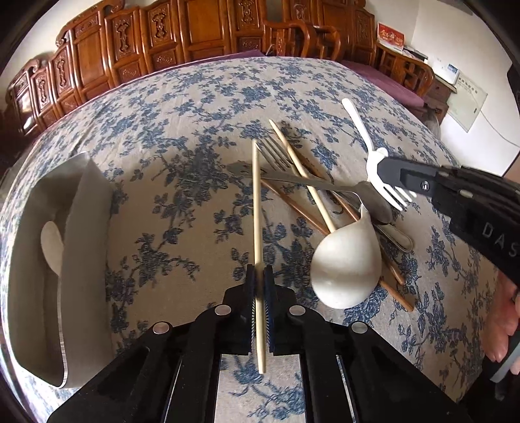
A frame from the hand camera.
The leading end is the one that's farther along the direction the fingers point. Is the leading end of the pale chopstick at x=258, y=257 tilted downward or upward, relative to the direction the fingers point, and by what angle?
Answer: upward by 46 degrees
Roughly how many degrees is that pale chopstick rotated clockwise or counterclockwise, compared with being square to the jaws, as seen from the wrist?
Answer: counterclockwise by 2 degrees
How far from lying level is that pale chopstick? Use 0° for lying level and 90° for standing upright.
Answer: 1 degree
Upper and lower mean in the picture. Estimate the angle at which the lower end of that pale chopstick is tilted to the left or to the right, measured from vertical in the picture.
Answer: to the right by 2 degrees
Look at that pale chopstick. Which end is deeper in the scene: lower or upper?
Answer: the upper end
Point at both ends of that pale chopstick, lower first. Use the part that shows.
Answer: x=262, y=373 and x=255, y=139
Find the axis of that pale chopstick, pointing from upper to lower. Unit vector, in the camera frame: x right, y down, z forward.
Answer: [0.03, 0.85, -0.53]
